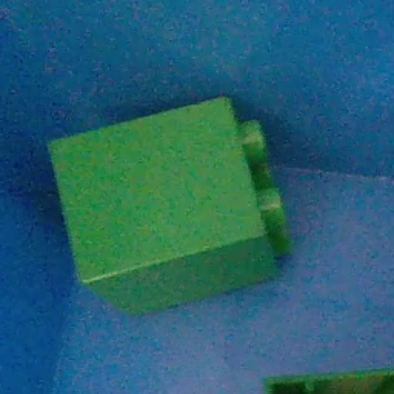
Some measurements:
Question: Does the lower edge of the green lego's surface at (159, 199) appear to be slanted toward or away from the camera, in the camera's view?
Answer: Toward the camera.

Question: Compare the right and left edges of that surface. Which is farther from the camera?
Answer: The left edge.

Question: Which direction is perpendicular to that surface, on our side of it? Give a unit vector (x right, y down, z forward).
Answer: (-0.20, -0.39, -0.90)

